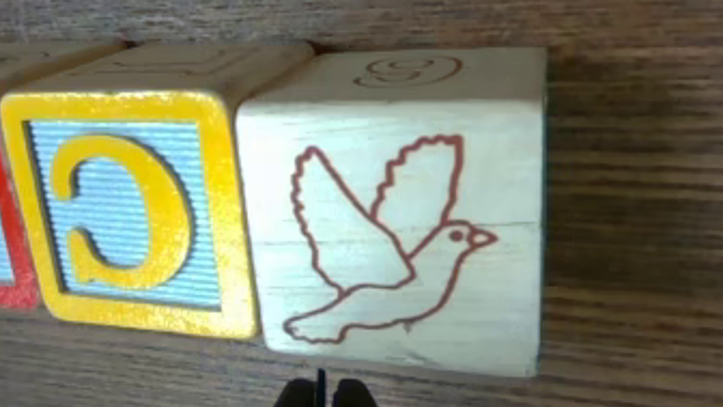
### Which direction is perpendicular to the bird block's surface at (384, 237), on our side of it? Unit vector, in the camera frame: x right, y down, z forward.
x=-0.26, y=0.38, z=-0.89

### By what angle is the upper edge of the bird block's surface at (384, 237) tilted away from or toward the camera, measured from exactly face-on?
26° toward the camera

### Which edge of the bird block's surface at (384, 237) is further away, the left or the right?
the left edge

